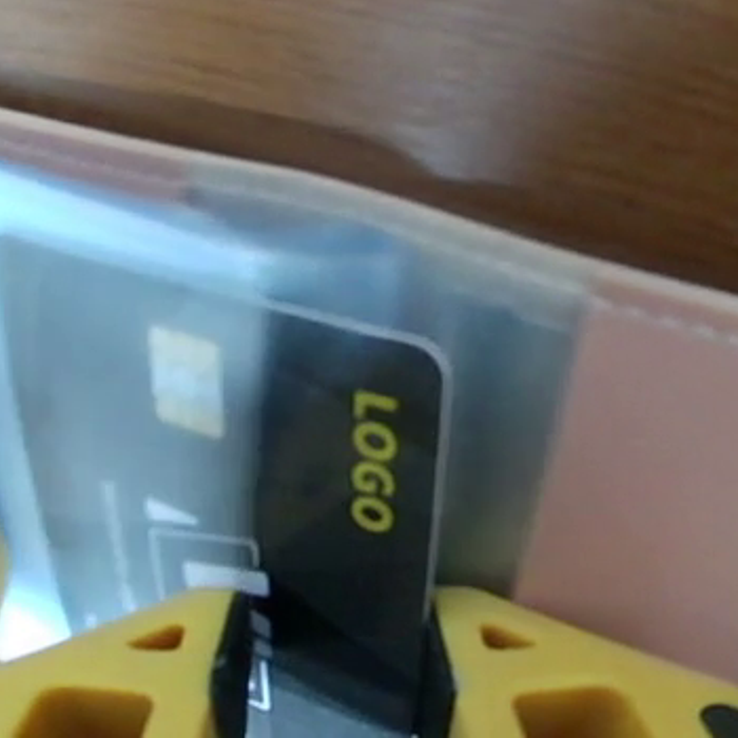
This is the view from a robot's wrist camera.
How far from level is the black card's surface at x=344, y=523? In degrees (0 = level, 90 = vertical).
5 degrees.
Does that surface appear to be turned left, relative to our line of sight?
Yes.
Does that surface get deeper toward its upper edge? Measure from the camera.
No.
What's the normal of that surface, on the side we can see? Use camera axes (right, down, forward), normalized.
[-0.43, 0.38, -0.82]
